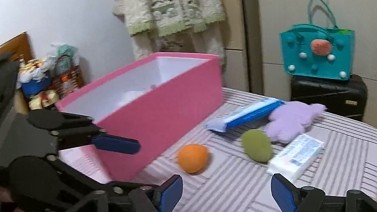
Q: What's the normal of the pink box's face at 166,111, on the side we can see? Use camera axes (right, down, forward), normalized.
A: [0.72, 0.20, -0.66]
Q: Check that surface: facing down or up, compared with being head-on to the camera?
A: Down
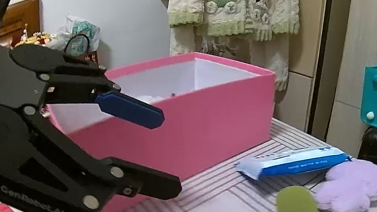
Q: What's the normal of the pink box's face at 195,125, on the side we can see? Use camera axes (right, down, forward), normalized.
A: [0.56, 0.28, -0.78]
